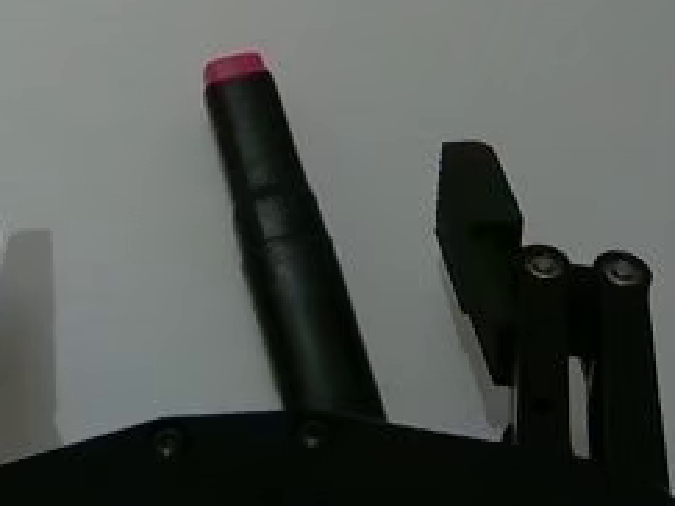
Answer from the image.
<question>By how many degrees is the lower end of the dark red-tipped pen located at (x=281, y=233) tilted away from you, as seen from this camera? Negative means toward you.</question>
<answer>-18</answer>
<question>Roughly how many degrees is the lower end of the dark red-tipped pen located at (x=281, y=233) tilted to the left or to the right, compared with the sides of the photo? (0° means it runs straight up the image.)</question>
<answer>right by 17°</answer>
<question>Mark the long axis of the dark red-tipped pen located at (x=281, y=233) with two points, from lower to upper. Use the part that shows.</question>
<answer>(x=340, y=430) and (x=228, y=54)</answer>
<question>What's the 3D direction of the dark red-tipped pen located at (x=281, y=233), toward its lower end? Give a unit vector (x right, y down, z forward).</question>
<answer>x=0.29, y=0.92, z=-0.28</answer>
